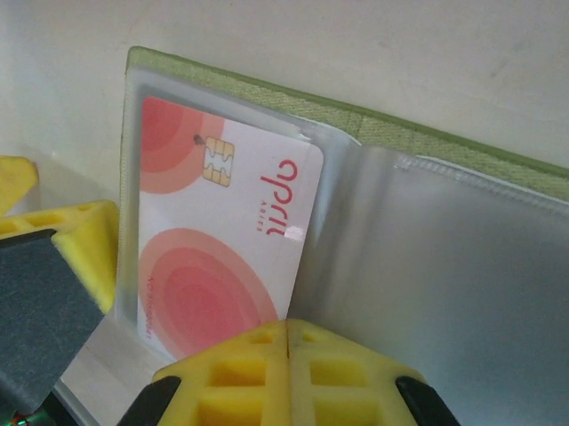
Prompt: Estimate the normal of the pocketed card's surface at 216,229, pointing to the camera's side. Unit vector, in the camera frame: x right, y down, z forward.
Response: [-0.48, 0.24, -0.85]

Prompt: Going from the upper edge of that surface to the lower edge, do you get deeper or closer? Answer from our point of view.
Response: Deeper

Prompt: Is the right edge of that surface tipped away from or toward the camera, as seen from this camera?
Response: Toward

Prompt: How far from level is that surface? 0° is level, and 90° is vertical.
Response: 7°

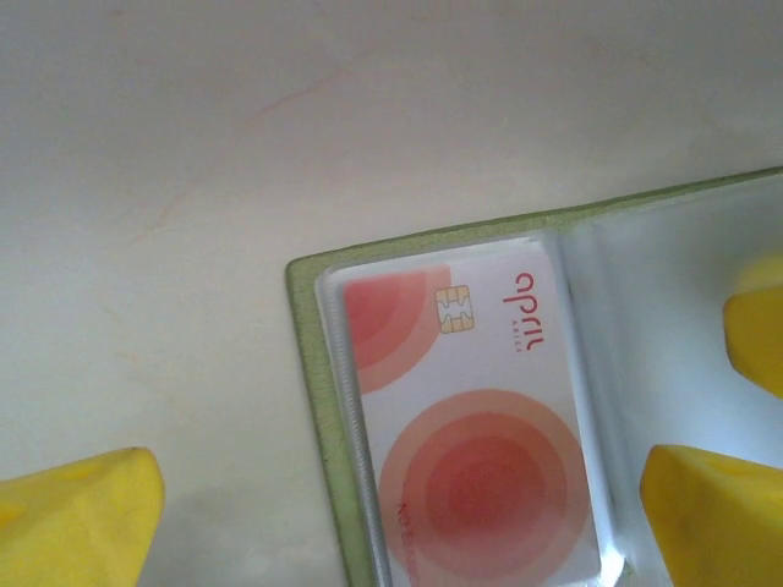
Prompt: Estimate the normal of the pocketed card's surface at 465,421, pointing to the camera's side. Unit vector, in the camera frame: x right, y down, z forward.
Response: [0.10, -0.03, -0.99]

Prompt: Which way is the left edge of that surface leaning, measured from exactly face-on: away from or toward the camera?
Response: Toward

